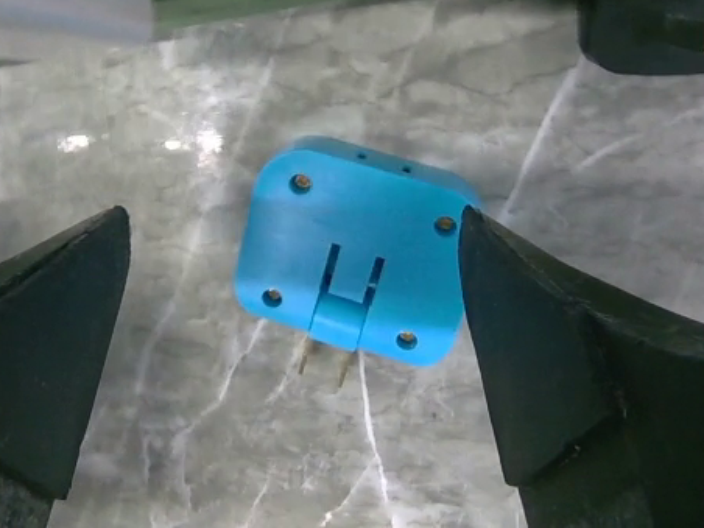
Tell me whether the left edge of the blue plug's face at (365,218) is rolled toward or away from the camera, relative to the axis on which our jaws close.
away from the camera
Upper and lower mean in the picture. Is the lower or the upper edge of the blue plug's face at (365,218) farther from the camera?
the lower edge
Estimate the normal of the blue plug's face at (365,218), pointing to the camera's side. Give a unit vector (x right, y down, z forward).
[-0.12, 0.41, -0.91]
